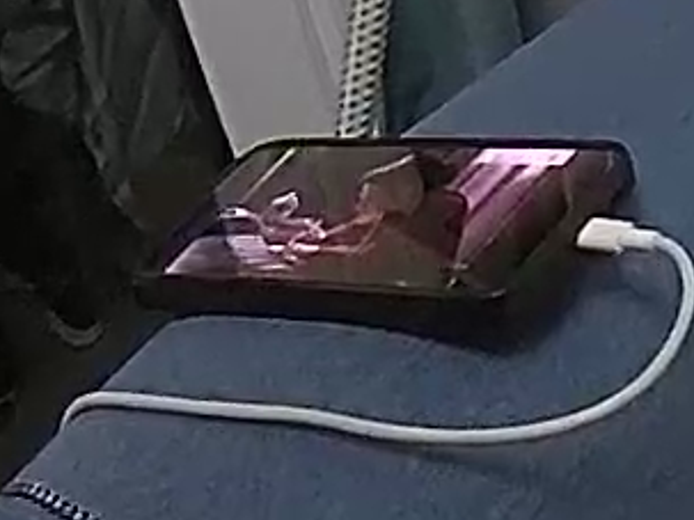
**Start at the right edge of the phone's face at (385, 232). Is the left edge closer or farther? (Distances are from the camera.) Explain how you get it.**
Normal (right, down, forward): [-0.33, -0.83, -0.45]
Result: farther

